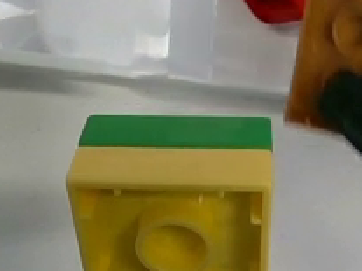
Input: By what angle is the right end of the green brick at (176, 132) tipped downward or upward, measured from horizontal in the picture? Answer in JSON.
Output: {"direction": "down", "degrees": 1}
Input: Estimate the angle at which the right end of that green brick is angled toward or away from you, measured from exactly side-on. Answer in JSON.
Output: {"direction": "toward", "degrees": 4}
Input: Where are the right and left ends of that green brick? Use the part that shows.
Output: (272, 134) and (79, 130)
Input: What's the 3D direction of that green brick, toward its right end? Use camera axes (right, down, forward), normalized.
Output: (1.00, 0.02, -0.06)
